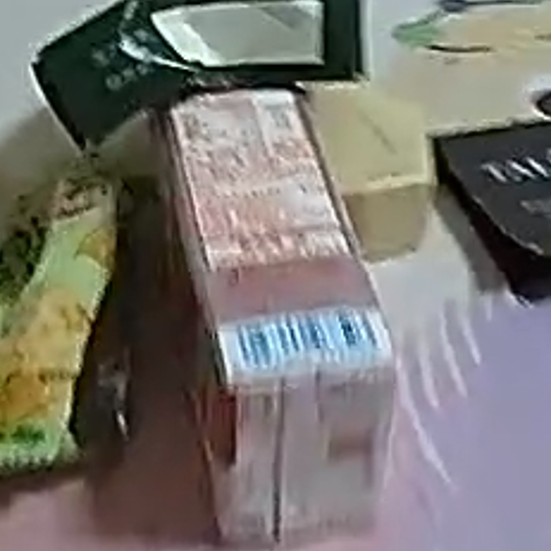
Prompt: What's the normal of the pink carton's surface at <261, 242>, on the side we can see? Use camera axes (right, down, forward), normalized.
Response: [0.01, -0.77, -0.63]

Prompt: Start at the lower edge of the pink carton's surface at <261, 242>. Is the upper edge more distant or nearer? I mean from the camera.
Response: More distant.

